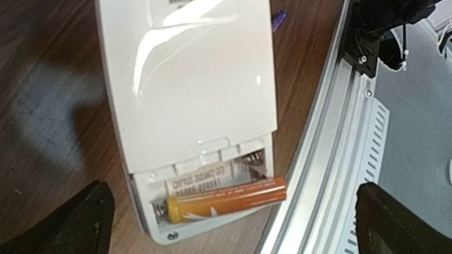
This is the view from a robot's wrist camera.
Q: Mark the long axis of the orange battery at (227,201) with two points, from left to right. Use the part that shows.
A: (167,212) and (286,186)
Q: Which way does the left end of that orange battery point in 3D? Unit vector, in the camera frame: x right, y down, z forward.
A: x=-0.94, y=0.14, z=-0.32
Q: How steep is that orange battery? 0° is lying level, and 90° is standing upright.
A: 10°
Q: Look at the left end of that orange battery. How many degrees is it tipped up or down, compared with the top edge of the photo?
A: 12° down
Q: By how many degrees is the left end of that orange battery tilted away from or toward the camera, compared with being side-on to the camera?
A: 17° toward the camera
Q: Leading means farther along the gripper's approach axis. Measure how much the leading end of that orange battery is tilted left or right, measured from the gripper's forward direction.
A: 69° right
